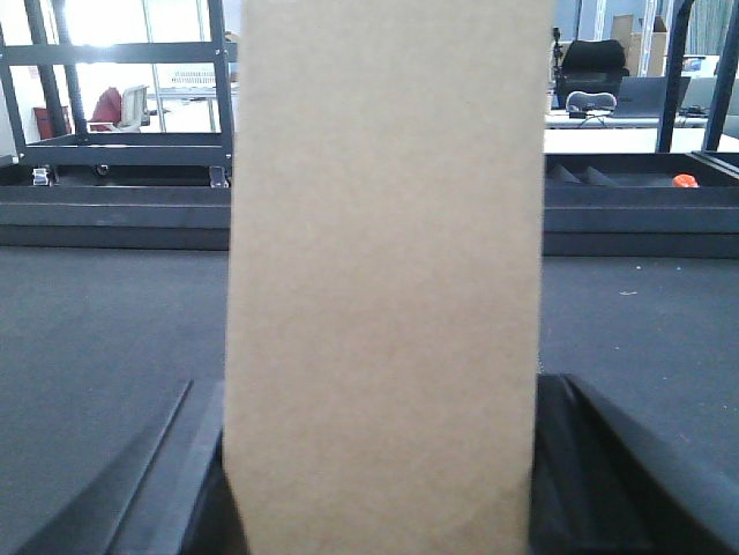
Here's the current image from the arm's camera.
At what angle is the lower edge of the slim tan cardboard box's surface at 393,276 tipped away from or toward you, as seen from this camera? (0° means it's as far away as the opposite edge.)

3° away

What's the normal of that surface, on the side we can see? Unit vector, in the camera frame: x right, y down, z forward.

x=-0.03, y=0.05, z=-1.00

